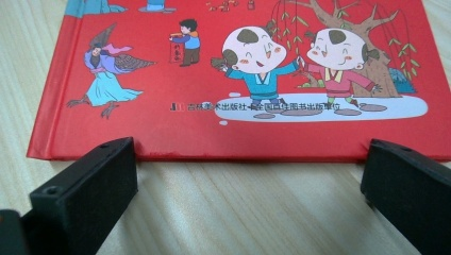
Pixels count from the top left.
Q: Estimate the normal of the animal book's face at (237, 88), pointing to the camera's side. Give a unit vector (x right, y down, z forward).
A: (-0.01, -0.38, -0.93)
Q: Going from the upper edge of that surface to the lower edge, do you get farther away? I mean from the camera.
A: No
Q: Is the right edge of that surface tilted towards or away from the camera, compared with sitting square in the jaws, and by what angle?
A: Towards the camera by 1 degree
